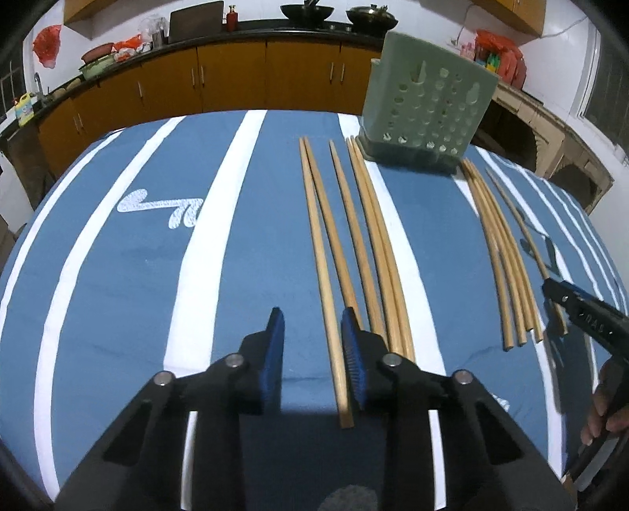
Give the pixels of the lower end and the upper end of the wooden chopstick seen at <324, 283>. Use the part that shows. <346, 427> and <300, 138>
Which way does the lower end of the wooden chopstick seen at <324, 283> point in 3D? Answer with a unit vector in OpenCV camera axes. x=0.11, y=0.80, z=-0.58
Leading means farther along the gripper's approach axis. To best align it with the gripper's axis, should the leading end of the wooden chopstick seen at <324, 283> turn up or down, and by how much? Turn it 39° down.
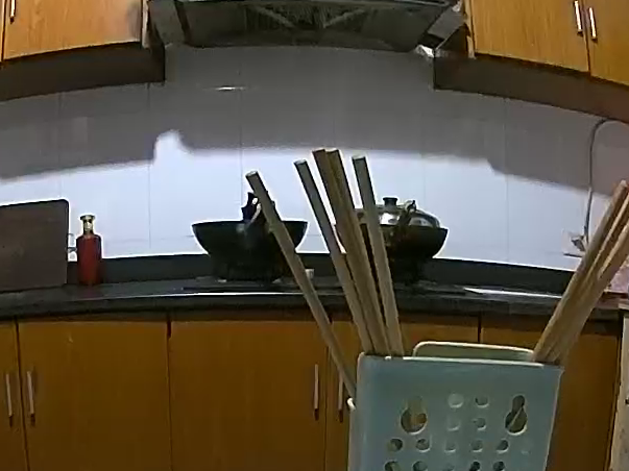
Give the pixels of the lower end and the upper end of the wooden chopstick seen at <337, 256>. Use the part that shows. <371, 354> and <300, 160>
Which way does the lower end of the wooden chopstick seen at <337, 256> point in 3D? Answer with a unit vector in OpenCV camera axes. x=0.33, y=0.90, z=0.29
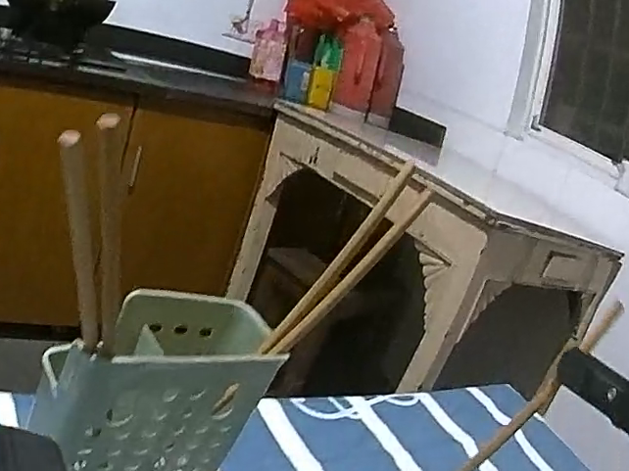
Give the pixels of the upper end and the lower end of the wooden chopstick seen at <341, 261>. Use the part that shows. <414, 162> and <261, 354>
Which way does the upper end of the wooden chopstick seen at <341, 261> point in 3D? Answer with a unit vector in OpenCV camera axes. x=0.65, y=-0.76, z=0.01
